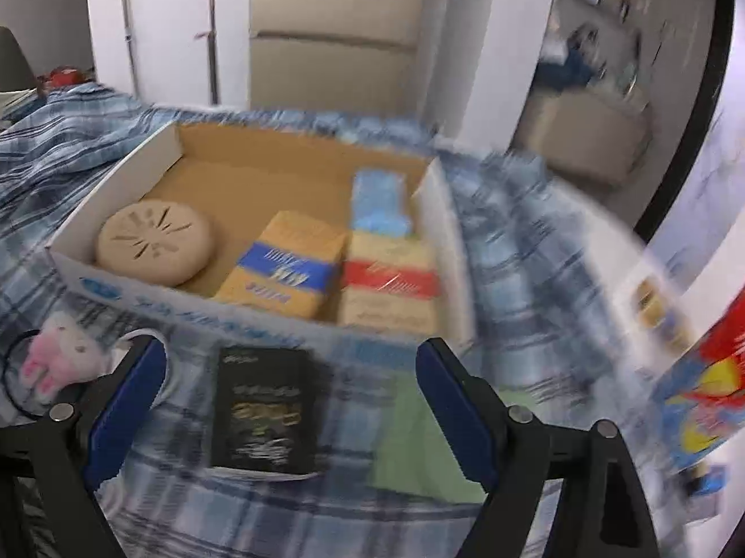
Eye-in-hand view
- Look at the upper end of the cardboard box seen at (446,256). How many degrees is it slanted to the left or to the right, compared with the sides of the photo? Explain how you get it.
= Ends: upper (420,161); lower (464,353)
Result: 13 degrees left
